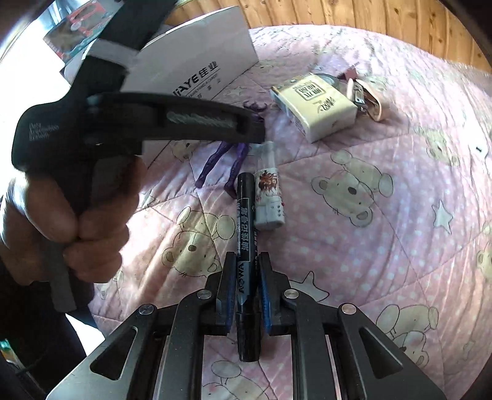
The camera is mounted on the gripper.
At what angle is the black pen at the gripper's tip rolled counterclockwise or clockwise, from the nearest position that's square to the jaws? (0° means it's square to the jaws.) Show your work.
Ends: upper [245, 172]; lower [249, 362]
Axis, lower to upper (right, down, forward): x=-0.02, y=-0.88, z=0.48
Fingers: x=0.00, y=-0.21, z=0.98
Result: 2 deg counterclockwise
